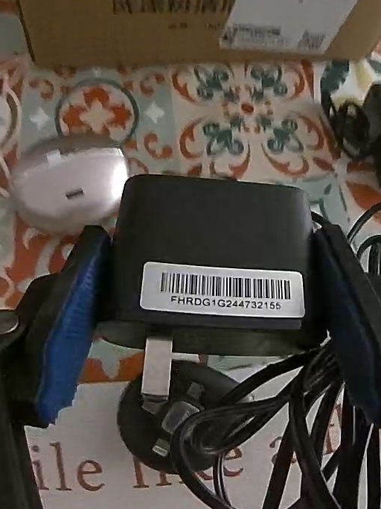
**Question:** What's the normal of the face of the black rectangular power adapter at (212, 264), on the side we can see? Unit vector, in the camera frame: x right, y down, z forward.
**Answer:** [0.05, -0.43, -0.90]

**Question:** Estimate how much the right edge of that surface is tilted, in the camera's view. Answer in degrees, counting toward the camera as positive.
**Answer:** -6

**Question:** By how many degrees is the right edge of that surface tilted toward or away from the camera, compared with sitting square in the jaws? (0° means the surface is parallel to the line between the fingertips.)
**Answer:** away from the camera by 4 degrees

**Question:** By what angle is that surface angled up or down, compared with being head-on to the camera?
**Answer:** up by 25 degrees

